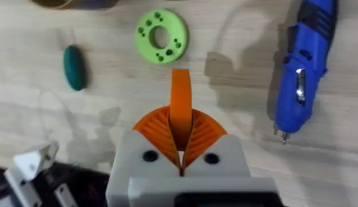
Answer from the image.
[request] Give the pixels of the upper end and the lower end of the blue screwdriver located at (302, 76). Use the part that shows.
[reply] (322, 0) and (283, 143)
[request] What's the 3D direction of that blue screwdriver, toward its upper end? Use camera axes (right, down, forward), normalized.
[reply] [0.12, -0.95, -0.28]
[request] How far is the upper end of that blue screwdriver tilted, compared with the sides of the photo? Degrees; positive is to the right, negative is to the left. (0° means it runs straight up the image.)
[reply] 15
